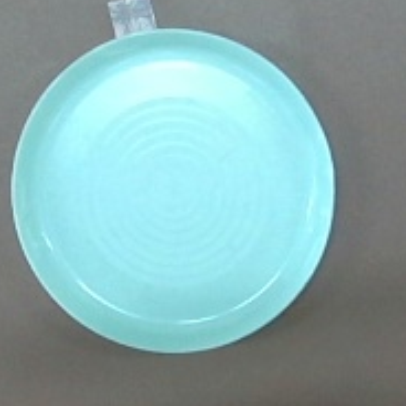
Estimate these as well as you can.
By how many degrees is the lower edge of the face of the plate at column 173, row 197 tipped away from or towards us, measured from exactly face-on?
away from us by 3°
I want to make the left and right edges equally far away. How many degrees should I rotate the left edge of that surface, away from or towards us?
turn it towards us by 3°
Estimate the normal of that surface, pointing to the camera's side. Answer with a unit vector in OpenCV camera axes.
x=-0.02, y=0.06, z=-1.00
